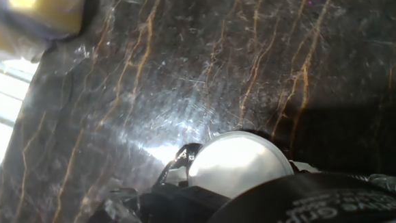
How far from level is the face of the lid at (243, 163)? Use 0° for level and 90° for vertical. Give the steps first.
Normal (right, down, forward): x=-0.15, y=-0.13, z=-0.98
Up: x=-0.08, y=-0.08, z=-0.99
Result: 5°
